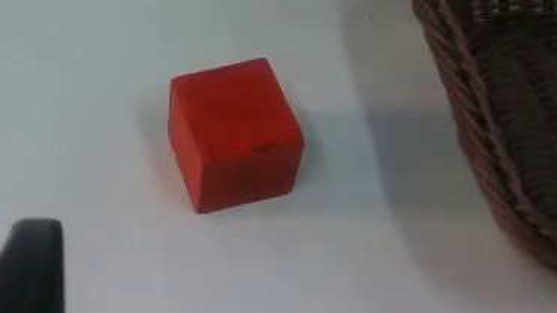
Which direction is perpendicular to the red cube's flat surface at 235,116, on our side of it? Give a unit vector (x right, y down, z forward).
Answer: (0.11, -0.54, -0.83)
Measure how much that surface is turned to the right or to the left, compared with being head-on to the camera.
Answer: 5° right
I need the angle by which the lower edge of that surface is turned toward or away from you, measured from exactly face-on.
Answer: 35° toward
